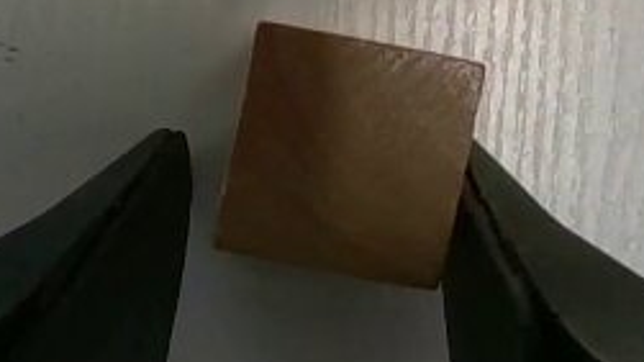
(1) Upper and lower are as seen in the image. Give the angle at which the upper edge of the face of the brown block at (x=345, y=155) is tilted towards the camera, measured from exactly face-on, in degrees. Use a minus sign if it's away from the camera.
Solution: 5
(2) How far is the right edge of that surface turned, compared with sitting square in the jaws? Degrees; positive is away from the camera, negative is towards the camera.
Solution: 2
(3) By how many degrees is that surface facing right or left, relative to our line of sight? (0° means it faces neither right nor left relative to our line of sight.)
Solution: 1° right
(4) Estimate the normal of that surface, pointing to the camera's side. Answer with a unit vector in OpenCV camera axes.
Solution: x=0.00, y=0.11, z=-0.99
